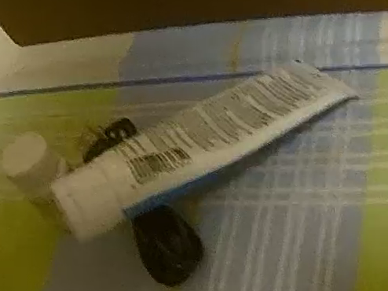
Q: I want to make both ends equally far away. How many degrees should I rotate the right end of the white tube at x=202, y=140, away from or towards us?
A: turn it 28° towards us
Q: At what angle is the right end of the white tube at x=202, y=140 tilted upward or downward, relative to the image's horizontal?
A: 28° up
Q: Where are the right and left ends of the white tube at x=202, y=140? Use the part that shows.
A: x=342, y=66 and x=63, y=217
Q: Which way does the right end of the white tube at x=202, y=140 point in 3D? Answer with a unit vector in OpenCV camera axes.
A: x=0.80, y=-0.43, z=0.42
